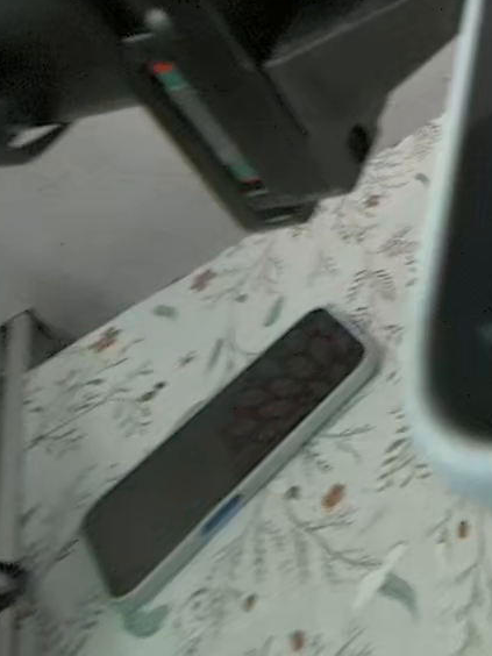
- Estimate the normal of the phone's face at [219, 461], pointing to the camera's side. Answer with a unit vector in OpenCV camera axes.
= (-0.47, -0.65, -0.59)
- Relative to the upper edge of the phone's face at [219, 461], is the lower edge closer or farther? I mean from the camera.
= closer
